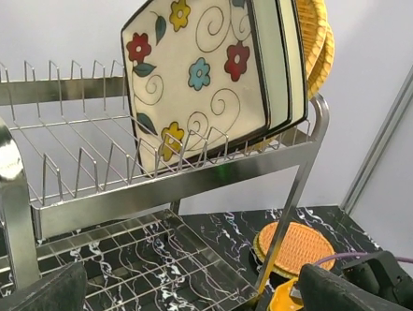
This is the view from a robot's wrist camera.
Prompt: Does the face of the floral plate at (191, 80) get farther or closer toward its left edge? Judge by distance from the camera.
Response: farther

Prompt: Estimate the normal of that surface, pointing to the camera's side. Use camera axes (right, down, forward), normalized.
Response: (-0.68, -0.06, -0.73)

